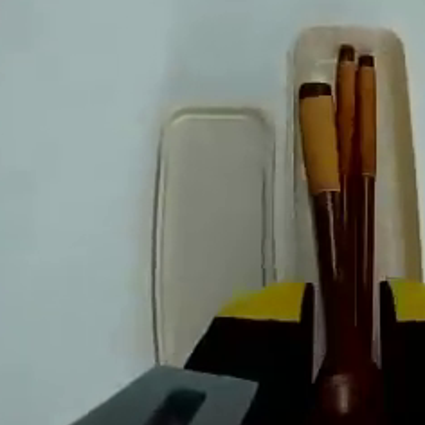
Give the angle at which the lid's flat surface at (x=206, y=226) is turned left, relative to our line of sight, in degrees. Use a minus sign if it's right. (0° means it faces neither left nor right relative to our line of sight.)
15
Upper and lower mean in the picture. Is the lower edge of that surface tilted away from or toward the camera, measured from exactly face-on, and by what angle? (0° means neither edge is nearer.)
4° toward.
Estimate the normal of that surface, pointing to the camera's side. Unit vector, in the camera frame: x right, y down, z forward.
[-0.24, -0.11, -0.96]
